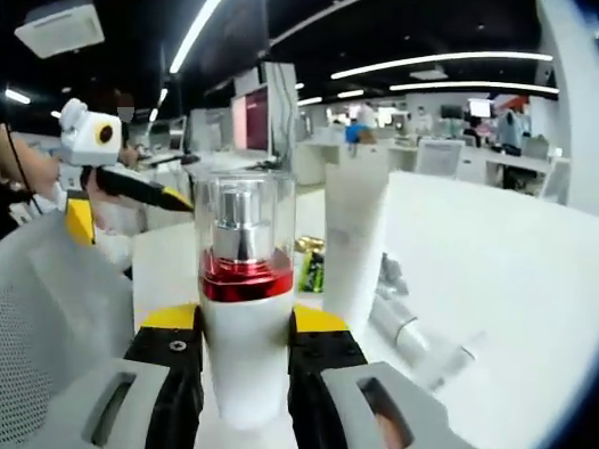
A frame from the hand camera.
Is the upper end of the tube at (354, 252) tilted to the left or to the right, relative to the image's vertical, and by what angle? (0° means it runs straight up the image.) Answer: right by 4°
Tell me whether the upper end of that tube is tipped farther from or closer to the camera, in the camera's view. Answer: closer
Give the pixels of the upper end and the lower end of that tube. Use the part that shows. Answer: (355, 164) and (343, 338)
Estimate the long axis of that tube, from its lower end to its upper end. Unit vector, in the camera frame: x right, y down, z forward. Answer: [-0.03, -0.95, -0.31]
